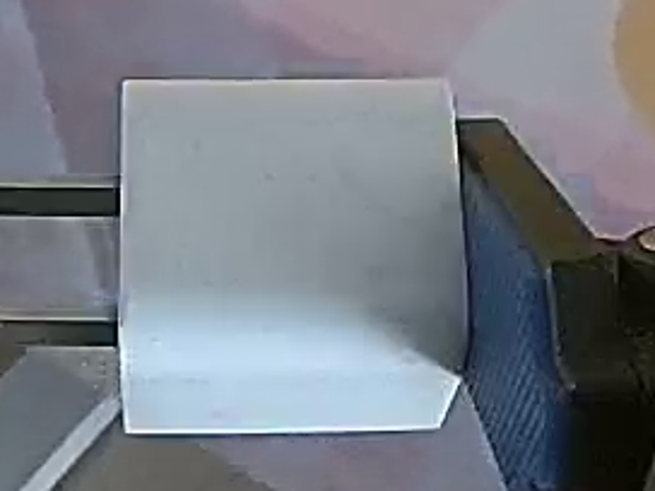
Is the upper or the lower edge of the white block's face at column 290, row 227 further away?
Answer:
Upper
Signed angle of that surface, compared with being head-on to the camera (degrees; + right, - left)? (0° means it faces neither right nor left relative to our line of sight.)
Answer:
4
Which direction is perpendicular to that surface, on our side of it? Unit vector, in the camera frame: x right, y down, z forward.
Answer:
x=0.09, y=-0.33, z=-0.94
